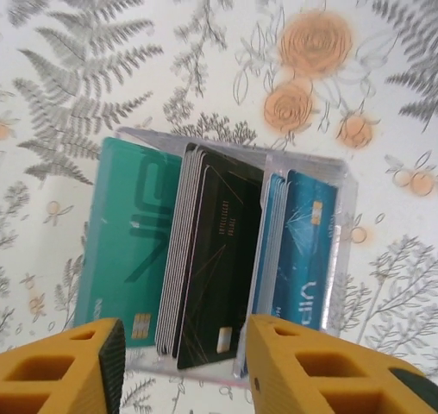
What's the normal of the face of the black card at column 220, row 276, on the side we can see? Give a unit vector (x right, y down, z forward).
x=0.72, y=0.06, z=-0.69
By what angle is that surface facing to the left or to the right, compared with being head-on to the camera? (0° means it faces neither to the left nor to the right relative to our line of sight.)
47 degrees right
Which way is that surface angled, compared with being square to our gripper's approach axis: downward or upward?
up
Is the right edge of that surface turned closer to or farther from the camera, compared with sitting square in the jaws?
farther
